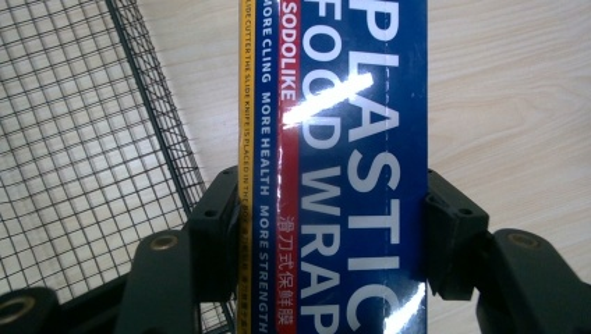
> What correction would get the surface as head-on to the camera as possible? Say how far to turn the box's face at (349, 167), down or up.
Turn it 1° down
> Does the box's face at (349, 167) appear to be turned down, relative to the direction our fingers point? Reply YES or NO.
NO
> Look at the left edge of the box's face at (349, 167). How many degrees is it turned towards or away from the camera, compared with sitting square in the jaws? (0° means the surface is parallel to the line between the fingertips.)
5° towards
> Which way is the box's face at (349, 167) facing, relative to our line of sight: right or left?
Right
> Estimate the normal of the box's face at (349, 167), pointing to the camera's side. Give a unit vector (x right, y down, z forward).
x=0.09, y=-0.02, z=-1.00
